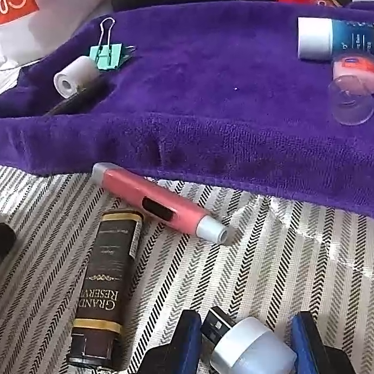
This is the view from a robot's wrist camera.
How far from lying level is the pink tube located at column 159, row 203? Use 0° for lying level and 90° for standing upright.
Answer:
4 degrees
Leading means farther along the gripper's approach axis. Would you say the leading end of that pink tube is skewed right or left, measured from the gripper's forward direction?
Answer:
Left
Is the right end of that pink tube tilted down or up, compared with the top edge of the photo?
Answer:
Down
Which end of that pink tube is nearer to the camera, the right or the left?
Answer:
The right end
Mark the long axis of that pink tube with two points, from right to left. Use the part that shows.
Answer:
column 226, row 239 and column 93, row 166
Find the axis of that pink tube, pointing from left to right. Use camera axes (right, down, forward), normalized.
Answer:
x=0.77, y=0.38, z=-0.51
